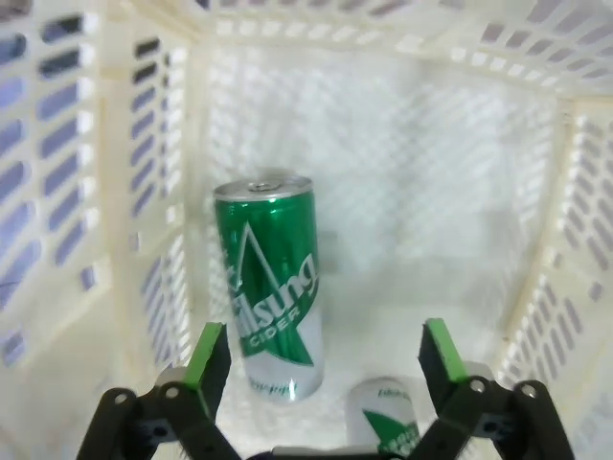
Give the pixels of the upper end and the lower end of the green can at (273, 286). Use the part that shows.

(256, 171) and (293, 401)

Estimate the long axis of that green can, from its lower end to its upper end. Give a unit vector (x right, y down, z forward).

[-0.10, -0.94, -0.33]

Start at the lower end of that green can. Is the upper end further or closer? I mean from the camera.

closer

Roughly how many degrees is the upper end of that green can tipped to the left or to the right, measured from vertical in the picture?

9° left

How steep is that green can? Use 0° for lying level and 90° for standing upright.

0°

